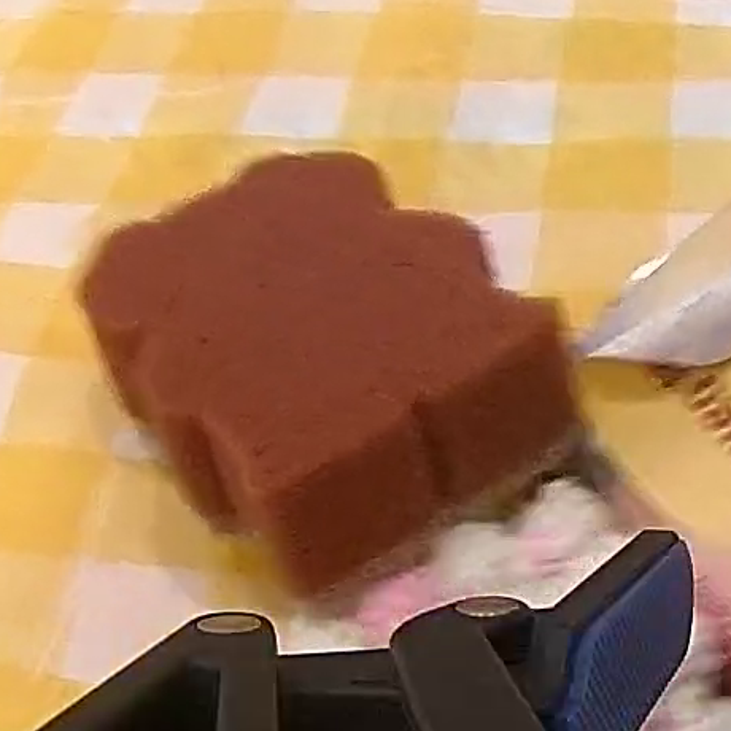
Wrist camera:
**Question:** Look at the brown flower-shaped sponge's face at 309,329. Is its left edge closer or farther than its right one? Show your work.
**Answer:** Normal (right, down, forward): [-0.25, -0.72, -0.65]
Result: Farther.

